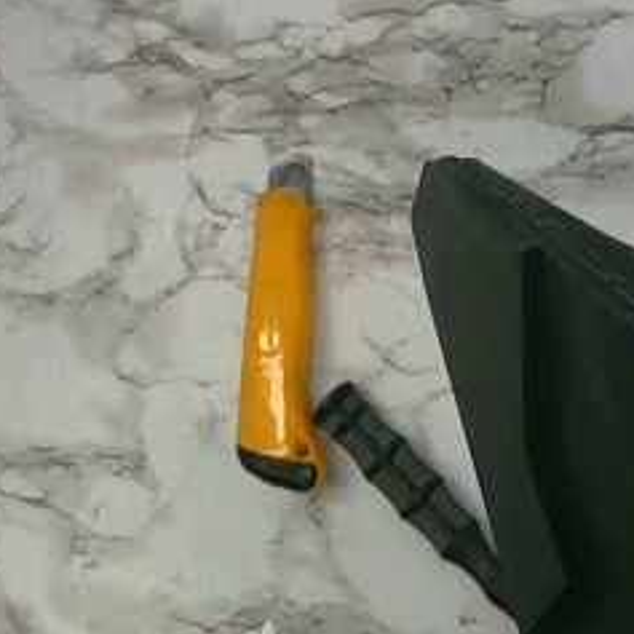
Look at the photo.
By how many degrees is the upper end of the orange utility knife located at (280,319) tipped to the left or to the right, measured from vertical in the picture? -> 3° right
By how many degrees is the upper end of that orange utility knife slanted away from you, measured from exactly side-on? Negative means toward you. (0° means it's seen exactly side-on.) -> 12
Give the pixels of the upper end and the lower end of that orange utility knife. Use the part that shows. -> (287,161) and (272,489)
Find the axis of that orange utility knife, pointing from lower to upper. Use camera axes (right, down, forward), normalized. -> [0.05, -0.98, 0.20]
